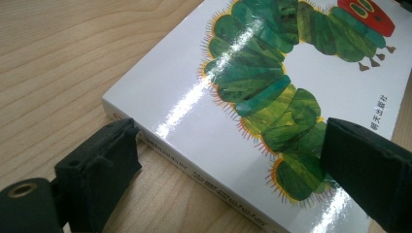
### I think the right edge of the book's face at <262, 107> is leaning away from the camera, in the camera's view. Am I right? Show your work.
Normal (right, down, forward): x=0.18, y=-0.39, z=-0.90
Result: Yes

